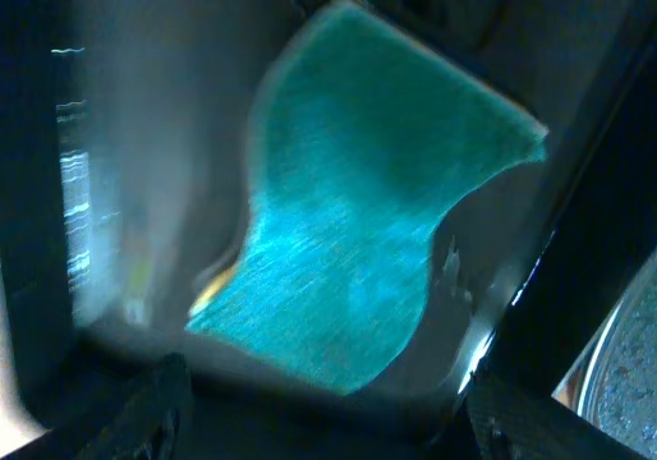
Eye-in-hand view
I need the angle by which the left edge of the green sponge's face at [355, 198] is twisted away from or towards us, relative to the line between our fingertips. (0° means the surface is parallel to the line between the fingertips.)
Away from us by 5°
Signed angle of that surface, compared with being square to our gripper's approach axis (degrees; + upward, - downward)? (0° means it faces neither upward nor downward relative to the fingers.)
0
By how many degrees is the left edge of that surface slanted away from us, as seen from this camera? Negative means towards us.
2
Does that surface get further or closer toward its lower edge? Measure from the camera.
Further
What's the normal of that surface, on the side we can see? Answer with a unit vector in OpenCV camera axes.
x=-0.09, y=0.44, z=-0.89
